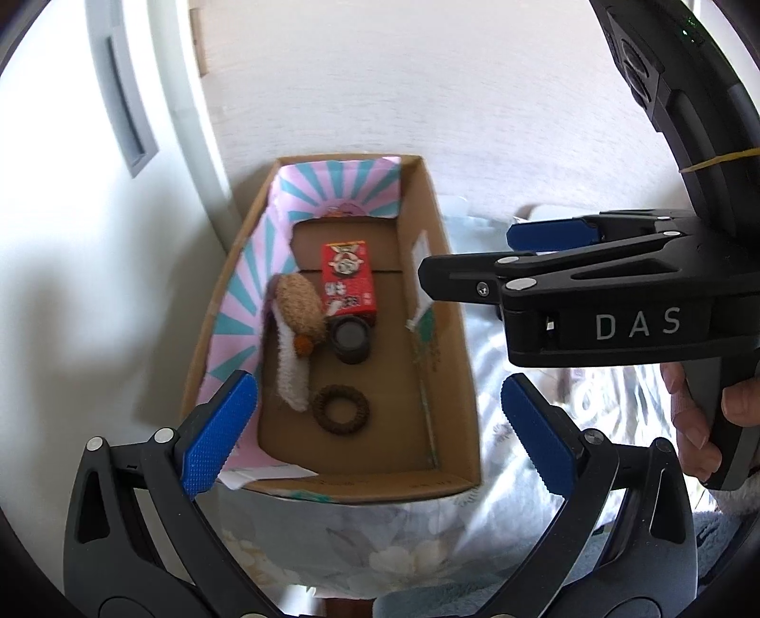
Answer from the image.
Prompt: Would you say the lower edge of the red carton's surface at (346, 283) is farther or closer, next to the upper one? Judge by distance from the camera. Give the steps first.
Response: Normal (right, down, forward): (0.01, -0.46, -0.89)
Result: closer

